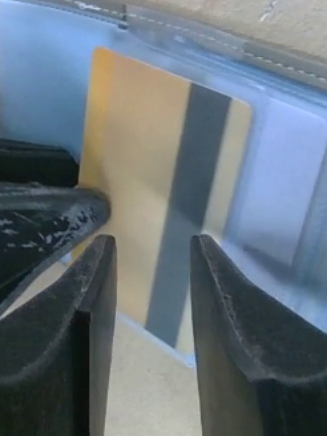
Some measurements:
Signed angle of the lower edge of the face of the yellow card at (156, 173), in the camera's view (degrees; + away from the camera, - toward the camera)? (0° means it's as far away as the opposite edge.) 20
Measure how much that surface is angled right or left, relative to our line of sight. left by 34°
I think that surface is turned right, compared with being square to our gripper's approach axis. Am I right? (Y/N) N
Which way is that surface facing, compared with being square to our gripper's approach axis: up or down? up
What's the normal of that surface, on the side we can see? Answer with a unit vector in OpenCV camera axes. x=-0.53, y=0.35, z=-0.77
